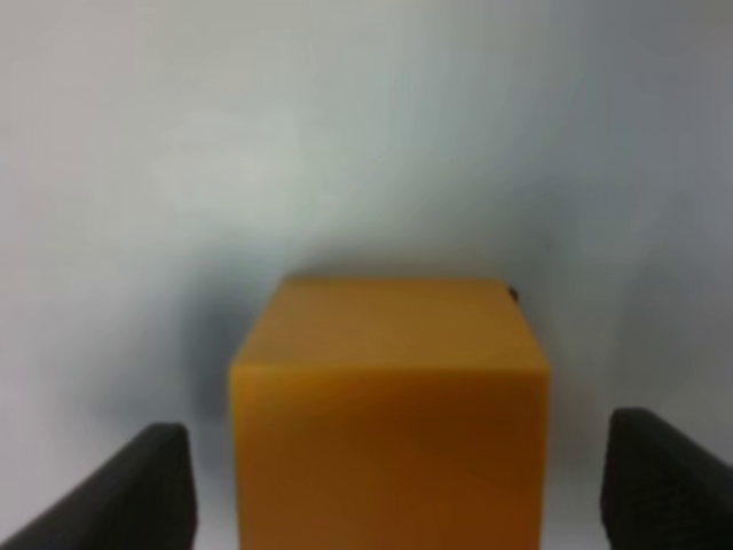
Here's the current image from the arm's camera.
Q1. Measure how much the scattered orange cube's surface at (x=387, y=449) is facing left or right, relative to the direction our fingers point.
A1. 1° right

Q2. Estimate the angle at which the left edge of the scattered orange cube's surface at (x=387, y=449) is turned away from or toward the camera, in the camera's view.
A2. 4° toward

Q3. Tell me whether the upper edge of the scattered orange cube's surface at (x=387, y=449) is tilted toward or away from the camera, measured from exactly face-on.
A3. toward

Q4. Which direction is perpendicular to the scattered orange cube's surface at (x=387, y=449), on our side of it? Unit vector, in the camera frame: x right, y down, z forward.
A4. [0.04, 0.24, -0.97]

